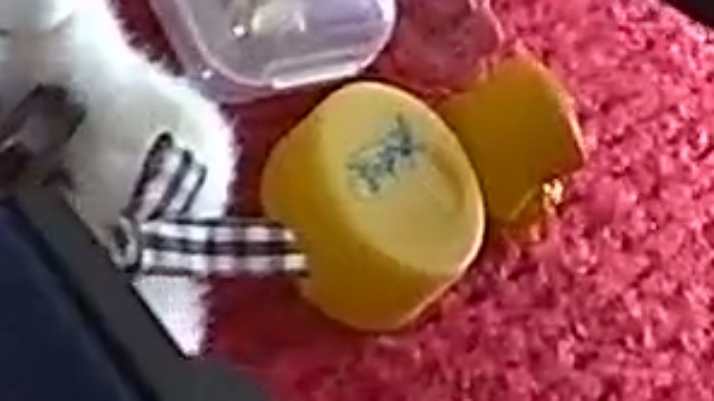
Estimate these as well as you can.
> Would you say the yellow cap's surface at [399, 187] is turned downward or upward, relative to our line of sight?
Up.
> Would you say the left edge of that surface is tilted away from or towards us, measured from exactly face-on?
Towards.
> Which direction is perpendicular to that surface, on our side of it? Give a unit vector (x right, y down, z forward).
x=0.59, y=-0.51, z=-0.63
